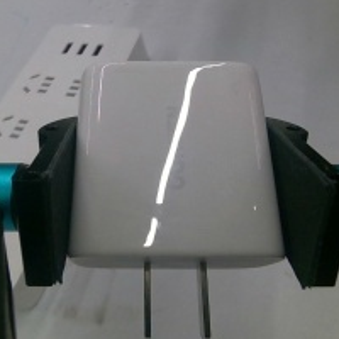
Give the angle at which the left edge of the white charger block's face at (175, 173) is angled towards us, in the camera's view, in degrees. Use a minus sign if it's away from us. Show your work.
Normal (right, down, forward): [0.01, -0.23, -0.97]
Result: 2
